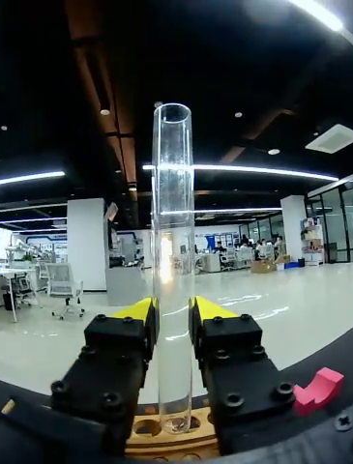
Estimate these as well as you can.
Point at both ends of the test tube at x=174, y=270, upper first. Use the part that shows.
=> x=175, y=103 and x=176, y=433
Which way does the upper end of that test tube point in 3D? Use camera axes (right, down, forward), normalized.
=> [0.00, -1.00, 0.07]
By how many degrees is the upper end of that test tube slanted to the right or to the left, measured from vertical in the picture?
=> 0 degrees
